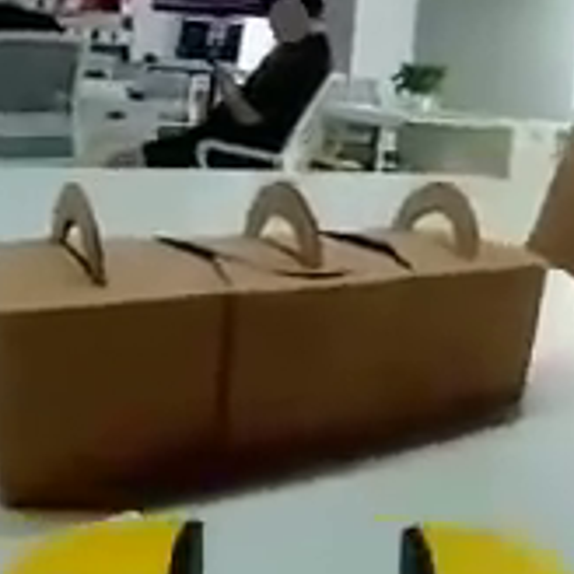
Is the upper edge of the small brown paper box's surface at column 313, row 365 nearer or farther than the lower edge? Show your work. Normal (right, down, forward): (0.51, 0.29, -0.81)
Result: Nearer
